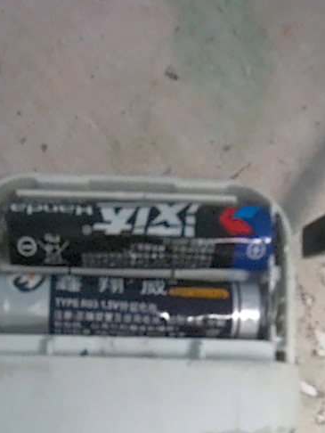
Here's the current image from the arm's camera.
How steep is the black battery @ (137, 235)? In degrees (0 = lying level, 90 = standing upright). 1°.
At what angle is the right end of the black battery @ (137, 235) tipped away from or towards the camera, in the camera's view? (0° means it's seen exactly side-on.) Away by 3°.
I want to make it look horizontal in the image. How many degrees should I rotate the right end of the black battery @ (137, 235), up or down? Turn it up by 1°.
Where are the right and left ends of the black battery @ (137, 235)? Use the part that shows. (273, 239) and (3, 232)
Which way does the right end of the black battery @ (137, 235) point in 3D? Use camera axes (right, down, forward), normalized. [1.00, 0.03, 0.08]
